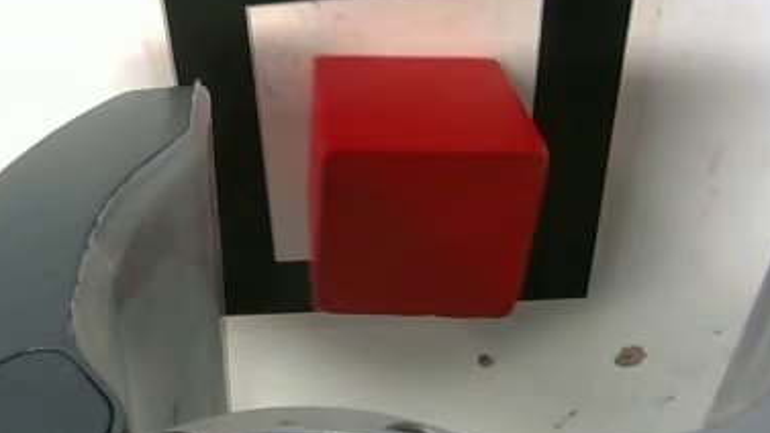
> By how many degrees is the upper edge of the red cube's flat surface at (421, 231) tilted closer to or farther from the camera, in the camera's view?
37° closer to the camera
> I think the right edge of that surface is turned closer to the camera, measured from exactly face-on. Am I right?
No
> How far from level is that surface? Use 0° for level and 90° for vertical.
1°
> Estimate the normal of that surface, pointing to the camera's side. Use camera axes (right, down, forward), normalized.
x=0.10, y=0.58, z=-0.81
